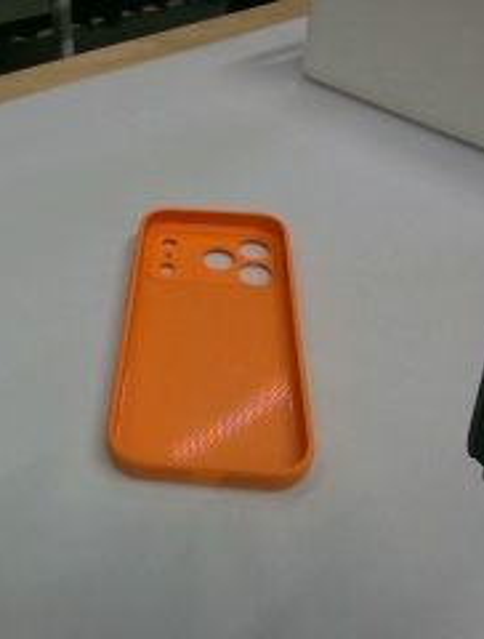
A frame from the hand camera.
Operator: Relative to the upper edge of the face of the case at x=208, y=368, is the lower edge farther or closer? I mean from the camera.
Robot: closer
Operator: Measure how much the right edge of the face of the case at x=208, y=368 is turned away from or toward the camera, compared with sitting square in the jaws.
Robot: 0 degrees
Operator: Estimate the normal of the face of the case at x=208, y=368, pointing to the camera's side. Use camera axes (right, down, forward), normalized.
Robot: (0.13, -0.70, -0.70)
